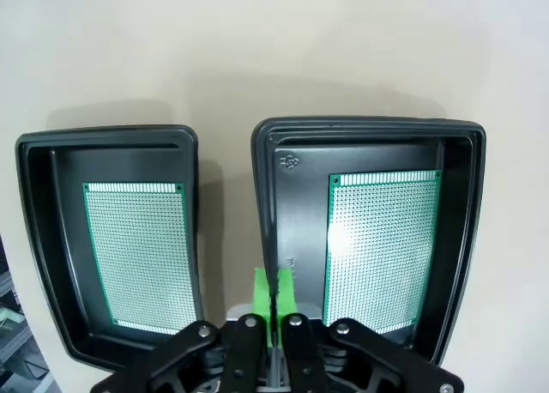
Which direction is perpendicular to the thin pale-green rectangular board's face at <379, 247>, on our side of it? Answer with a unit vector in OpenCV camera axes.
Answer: (0.09, 0.25, -0.96)
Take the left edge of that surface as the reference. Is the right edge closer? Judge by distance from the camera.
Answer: Nope.
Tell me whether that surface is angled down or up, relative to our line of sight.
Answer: Down.
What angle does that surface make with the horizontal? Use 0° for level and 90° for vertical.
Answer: 7°.
